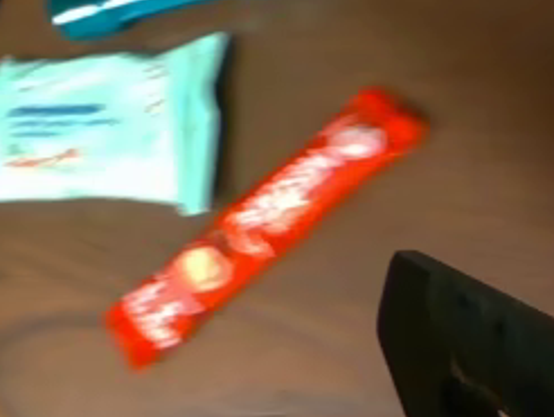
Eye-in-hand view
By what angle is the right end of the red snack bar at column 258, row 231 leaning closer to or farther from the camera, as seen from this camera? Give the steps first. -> Ends: right column 404, row 106; left column 119, row 349
Axis, left to right (right, down, forward): (0.74, -0.67, -0.04)
Result: closer to the camera by 4°
